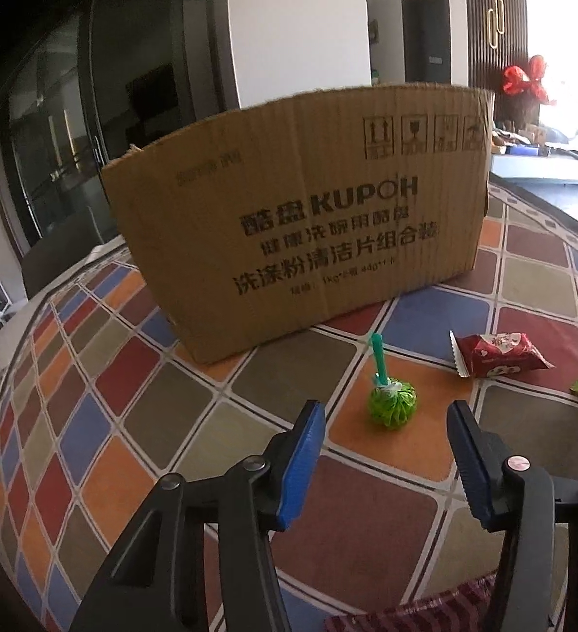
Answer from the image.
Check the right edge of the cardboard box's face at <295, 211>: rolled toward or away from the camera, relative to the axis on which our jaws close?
away from the camera

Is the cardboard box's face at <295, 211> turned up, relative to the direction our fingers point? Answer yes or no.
no

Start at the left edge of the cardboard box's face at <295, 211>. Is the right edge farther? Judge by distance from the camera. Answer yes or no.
yes

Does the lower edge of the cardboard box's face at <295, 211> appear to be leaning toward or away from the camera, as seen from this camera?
away from the camera

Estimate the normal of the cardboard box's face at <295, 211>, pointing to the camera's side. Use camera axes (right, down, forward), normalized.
[0.20, 0.62, -0.76]

